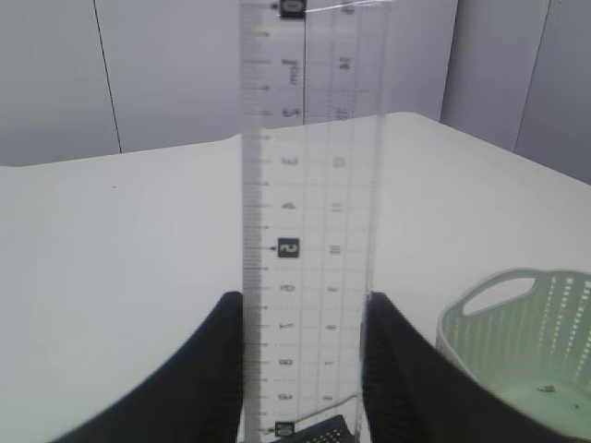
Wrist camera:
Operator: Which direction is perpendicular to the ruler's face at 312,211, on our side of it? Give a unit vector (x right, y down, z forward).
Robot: [0.02, 0.28, -0.96]
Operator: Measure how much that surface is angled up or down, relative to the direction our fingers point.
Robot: up by 7 degrees
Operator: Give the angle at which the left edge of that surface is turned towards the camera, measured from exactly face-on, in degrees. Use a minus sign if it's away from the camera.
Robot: 3
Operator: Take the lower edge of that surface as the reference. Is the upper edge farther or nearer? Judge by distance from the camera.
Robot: nearer
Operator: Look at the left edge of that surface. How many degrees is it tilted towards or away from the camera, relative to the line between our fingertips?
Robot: towards the camera by 2 degrees
